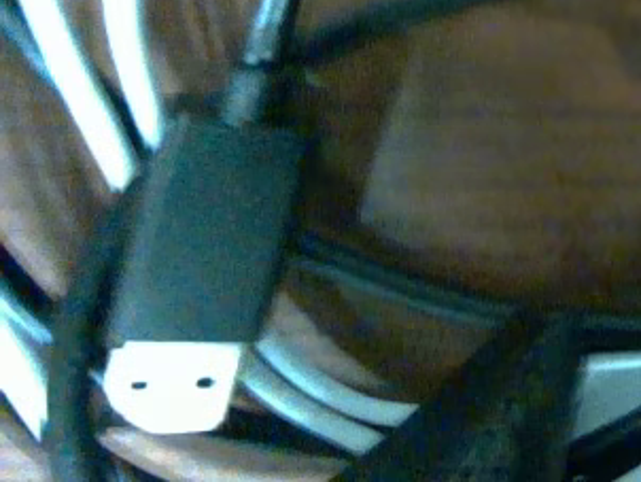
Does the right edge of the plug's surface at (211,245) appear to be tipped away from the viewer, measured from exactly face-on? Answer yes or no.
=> No.
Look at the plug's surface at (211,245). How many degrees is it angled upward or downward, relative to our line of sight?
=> 10 degrees downward.
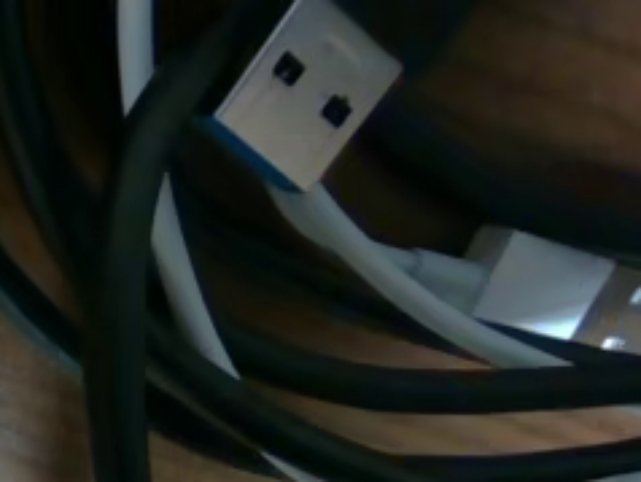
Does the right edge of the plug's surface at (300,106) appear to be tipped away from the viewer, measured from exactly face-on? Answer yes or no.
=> Yes.
